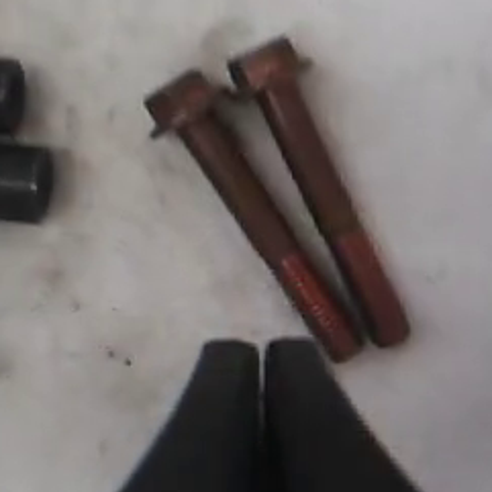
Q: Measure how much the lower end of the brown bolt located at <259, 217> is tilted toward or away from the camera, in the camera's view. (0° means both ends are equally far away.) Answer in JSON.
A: {"direction": "away", "degrees": 6}
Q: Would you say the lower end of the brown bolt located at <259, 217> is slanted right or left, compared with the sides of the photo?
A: right
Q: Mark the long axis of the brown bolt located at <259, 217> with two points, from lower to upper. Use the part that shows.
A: <351, 356> and <170, 82>
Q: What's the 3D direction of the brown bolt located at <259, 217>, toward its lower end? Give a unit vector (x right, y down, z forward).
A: x=0.55, y=0.83, z=0.11
